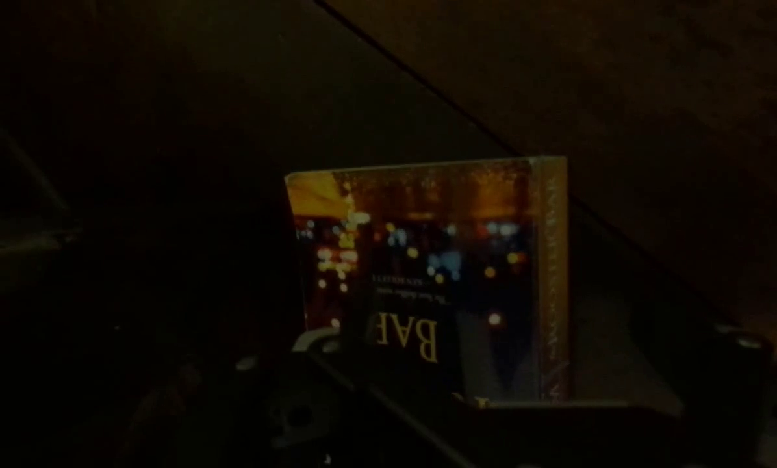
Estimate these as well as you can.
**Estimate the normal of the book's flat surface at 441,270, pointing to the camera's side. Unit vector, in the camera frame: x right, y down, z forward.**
(-0.55, 0.17, -0.82)

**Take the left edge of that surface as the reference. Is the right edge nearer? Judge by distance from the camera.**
yes

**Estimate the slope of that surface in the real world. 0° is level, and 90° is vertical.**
2°

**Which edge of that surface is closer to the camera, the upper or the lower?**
the upper edge

